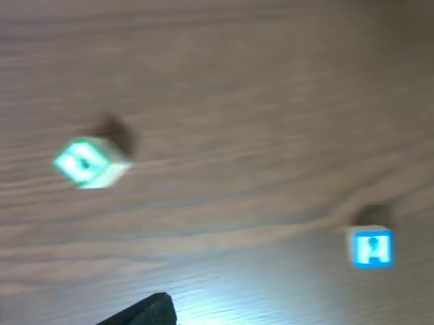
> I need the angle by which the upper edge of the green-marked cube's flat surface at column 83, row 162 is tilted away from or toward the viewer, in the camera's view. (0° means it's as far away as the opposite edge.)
3° toward
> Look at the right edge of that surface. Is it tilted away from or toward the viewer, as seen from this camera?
toward
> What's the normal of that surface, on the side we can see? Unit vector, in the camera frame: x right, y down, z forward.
[-0.20, 0.03, -0.98]
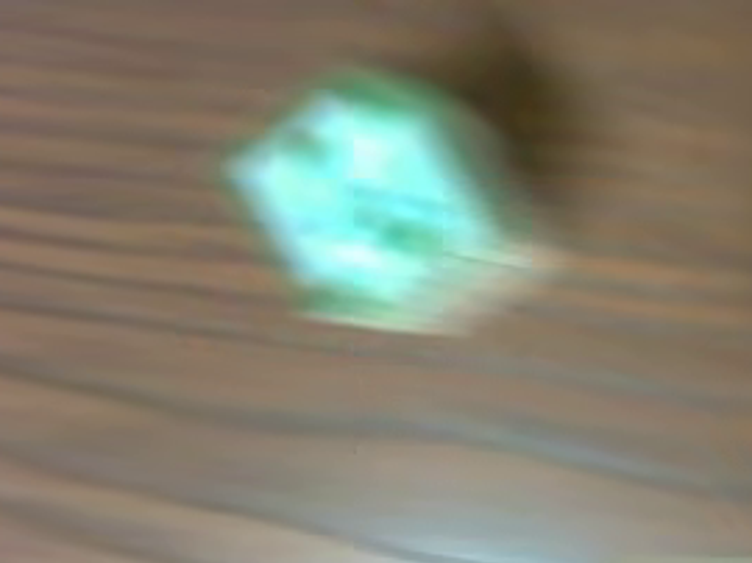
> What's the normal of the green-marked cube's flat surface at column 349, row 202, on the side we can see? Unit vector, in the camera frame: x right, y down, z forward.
[-0.45, 0.00, -0.89]
